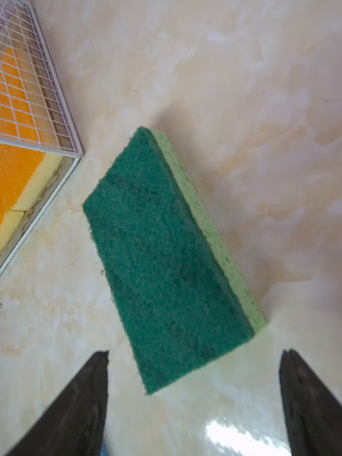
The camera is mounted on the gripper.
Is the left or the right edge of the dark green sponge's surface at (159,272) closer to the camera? The right edge.
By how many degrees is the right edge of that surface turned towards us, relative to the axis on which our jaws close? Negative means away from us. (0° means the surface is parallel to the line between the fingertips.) 37
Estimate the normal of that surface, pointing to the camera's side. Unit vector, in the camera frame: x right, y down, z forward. (-0.65, -0.01, -0.76)
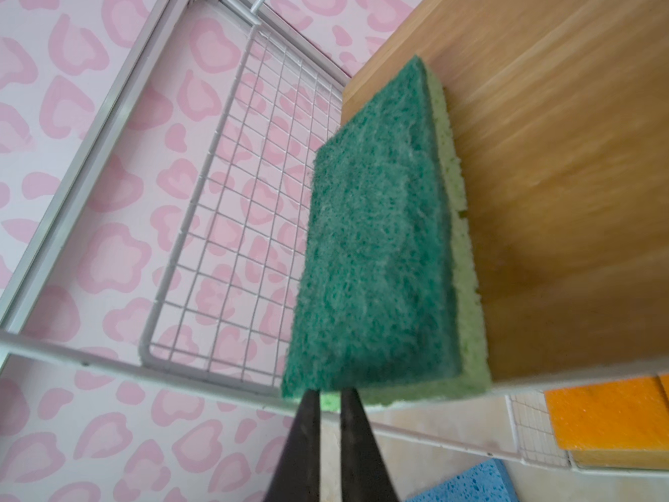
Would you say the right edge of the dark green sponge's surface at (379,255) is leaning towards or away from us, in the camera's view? Towards.
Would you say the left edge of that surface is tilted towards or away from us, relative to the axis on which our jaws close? Away.
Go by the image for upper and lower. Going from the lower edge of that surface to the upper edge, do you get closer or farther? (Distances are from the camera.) Farther.
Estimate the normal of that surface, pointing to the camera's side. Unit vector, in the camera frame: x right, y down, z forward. (-0.76, -0.35, -0.55)
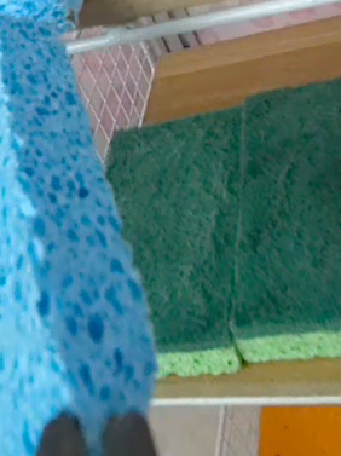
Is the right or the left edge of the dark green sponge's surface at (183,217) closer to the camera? The right edge.
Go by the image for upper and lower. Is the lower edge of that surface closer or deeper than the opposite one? Closer.
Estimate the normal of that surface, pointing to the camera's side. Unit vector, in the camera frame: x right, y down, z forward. (-0.36, -0.61, -0.70)
